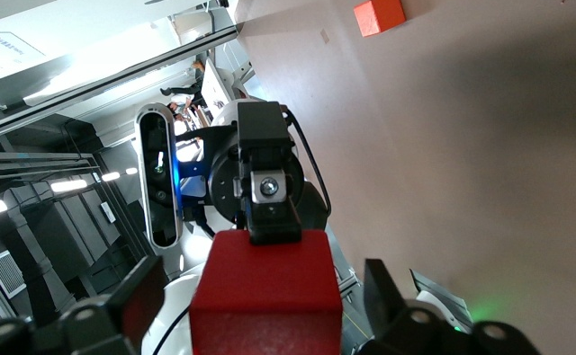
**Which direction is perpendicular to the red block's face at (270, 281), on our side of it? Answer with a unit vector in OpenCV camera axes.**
(-0.03, -0.90, -0.43)

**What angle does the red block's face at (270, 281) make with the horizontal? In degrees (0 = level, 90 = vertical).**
73°

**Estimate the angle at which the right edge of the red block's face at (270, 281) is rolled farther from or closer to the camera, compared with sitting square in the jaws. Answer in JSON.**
{"direction": "closer", "degrees": 1}

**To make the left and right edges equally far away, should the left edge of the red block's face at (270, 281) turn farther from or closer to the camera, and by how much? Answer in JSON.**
{"turn": "closer", "degrees": 4}

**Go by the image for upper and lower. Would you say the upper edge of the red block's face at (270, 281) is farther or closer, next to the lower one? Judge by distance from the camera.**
Farther

